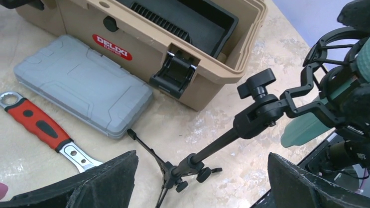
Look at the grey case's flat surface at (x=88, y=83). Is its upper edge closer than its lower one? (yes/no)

No.

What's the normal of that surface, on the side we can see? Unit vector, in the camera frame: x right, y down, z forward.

(0.25, -0.46, -0.85)

